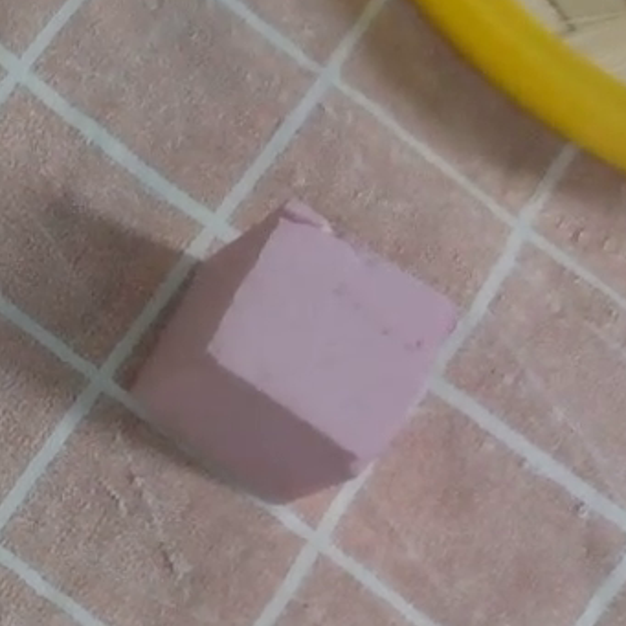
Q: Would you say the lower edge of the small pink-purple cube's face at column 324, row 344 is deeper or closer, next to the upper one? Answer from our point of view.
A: closer
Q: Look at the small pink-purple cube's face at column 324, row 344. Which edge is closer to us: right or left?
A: left
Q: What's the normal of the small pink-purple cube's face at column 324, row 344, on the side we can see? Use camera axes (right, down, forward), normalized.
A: x=0.46, y=-0.29, z=-0.84
